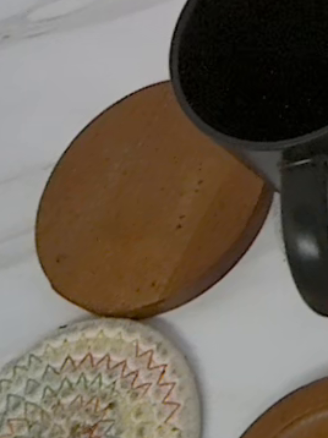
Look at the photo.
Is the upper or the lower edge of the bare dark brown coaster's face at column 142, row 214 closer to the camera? The lower edge
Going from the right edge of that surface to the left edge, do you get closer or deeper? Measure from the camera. Deeper
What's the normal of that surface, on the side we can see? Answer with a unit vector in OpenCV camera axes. (-0.51, -0.43, -0.74)
